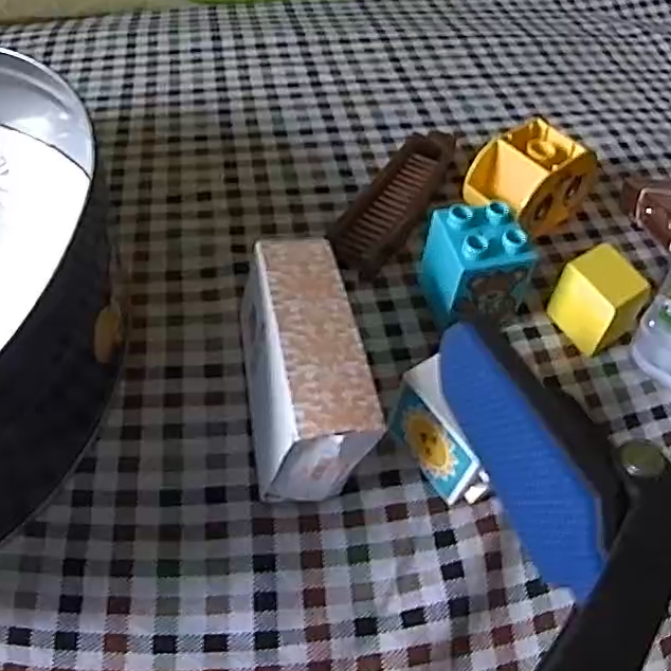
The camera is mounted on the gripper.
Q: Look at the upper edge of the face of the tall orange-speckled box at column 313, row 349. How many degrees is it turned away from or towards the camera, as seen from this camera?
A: 37° away.
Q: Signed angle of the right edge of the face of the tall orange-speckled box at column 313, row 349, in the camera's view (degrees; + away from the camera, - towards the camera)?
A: 11
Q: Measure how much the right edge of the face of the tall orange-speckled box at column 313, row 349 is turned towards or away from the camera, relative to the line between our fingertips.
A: 1° towards.
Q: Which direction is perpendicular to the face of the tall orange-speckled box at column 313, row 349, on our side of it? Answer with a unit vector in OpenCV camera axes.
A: [0.17, -0.62, -0.77]
